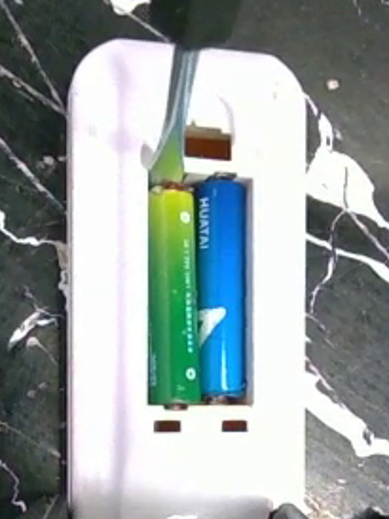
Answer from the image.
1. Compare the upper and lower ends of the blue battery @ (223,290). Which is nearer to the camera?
Lower.
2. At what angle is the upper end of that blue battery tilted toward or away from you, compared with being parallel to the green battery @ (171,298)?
2 degrees away.
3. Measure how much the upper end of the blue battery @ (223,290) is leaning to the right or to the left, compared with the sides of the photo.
1 degree right.
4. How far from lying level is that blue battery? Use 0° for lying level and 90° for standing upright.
1 degree.
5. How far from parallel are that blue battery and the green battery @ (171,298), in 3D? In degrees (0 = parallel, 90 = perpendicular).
4 degrees.
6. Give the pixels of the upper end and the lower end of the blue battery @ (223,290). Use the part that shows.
(225,176) and (221,398)
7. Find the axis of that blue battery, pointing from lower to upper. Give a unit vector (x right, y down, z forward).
[0.01, -0.98, 0.21]
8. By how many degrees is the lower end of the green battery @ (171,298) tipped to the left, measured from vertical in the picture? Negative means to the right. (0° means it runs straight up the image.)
-3
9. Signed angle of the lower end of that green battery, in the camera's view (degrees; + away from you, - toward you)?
-8
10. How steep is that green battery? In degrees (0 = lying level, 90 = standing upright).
1 degree.
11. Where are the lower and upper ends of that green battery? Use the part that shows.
(175,406) and (166,186)
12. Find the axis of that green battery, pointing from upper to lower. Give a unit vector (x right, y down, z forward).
[0.05, 0.98, -0.18]
